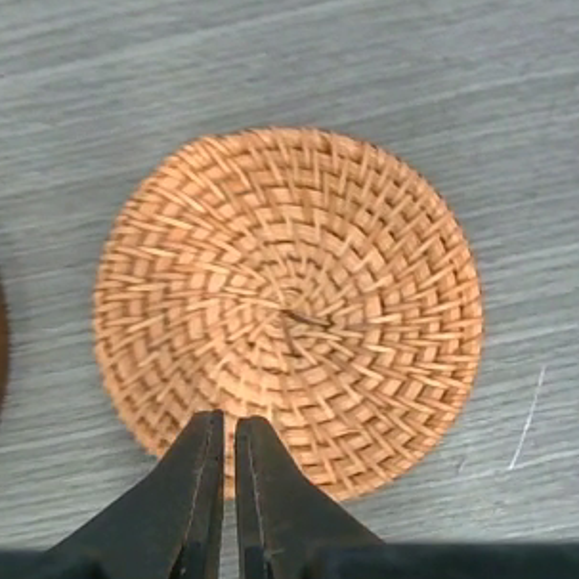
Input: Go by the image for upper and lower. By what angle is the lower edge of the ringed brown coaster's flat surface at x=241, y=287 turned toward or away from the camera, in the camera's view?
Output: toward the camera by 5 degrees
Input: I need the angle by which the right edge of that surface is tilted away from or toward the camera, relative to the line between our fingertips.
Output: toward the camera by 2 degrees
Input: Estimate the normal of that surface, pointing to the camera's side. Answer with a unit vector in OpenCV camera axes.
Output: x=0.04, y=-0.09, z=-1.00
